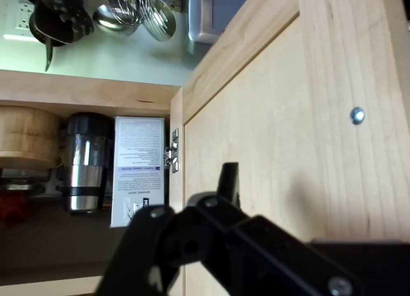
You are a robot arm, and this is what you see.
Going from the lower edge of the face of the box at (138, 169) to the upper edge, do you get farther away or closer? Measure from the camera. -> farther away
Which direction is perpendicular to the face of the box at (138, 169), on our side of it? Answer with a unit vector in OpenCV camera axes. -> x=0.15, y=-0.28, z=-0.95
